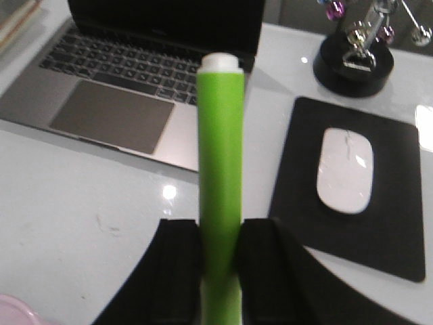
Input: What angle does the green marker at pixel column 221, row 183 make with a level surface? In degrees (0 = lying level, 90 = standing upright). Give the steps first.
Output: Ends: upper column 220, row 53; lower column 222, row 324
Axis, lower to upper (right, down, forward): x=-0.01, y=-0.97, z=-0.26
Up: x=0.05, y=-0.52, z=-0.85
Result: 46 degrees
